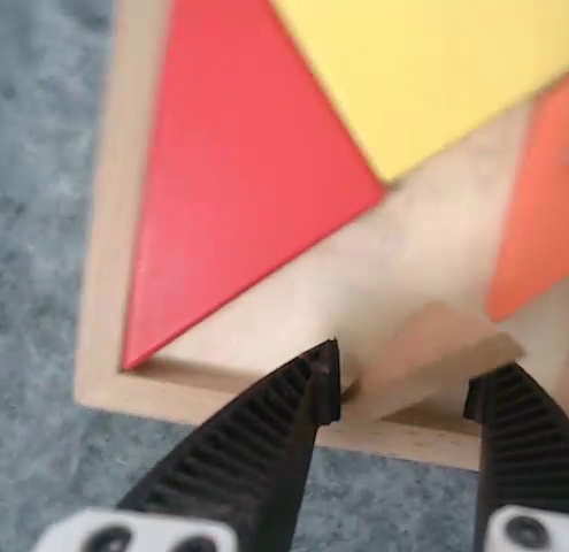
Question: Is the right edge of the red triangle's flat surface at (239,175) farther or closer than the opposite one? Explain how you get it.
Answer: Normal (right, down, forward): (-0.16, 0.23, -0.96)
Result: Closer

